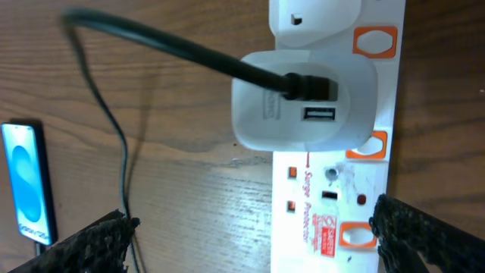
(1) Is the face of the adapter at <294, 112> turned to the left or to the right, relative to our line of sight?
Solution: Left
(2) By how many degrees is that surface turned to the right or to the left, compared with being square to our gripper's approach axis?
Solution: Left by 25°
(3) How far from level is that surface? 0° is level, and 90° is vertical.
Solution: 2°
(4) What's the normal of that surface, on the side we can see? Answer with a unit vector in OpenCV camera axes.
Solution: (-0.41, 0.18, -0.90)
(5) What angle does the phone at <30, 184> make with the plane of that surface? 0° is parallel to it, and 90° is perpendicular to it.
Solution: 1°
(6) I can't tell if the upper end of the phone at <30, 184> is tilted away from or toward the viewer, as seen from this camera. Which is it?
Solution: Toward
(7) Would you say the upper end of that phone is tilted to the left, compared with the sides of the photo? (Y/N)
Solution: Y
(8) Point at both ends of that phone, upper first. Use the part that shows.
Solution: <20, 121> and <40, 248>
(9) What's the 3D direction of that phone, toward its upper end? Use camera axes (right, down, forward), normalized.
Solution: (0.01, -0.98, -0.18)
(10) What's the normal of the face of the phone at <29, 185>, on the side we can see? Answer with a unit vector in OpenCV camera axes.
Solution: (-0.40, 0.17, -0.90)
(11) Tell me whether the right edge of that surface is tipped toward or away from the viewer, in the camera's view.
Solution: Toward
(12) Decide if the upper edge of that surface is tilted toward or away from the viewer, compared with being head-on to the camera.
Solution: Toward
